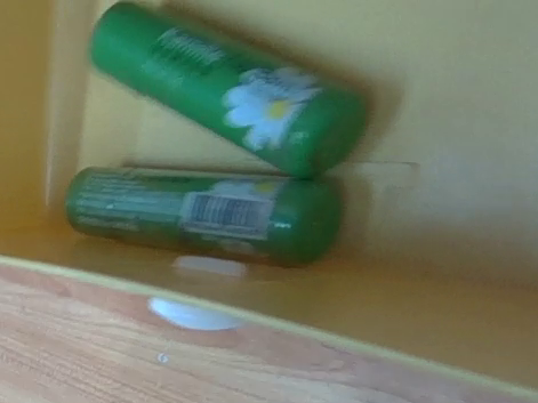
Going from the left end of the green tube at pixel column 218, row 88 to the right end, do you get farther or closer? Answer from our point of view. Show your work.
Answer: Ends: right column 354, row 147; left column 92, row 33
Axis, left to right (right, down, forward): x=0.73, y=0.46, z=-0.51
Result: Closer
